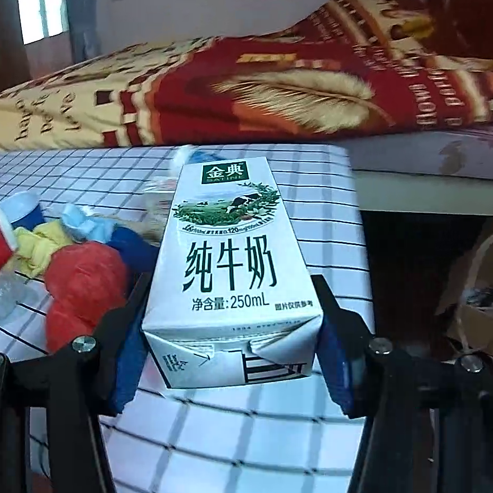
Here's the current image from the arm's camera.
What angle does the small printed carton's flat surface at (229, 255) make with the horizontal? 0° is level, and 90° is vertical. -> 3 degrees
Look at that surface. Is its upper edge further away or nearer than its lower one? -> further away
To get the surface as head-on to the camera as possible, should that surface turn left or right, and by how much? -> turn it right by 6 degrees
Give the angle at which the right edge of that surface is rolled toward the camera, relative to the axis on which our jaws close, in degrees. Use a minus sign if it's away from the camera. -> 4
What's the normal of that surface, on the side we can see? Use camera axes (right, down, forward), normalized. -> [-0.04, -0.79, -0.61]
